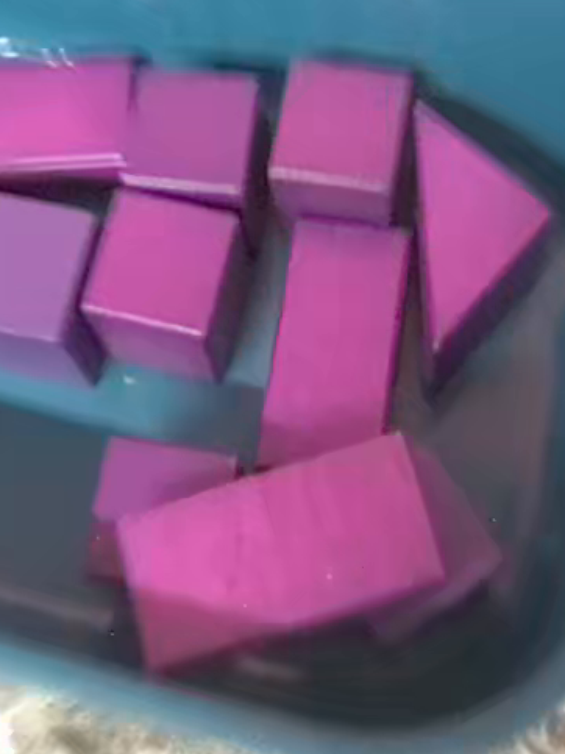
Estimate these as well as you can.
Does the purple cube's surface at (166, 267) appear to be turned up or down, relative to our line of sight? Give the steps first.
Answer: Normal (right, down, forward): (-0.07, -0.32, -0.95)
Result: Up
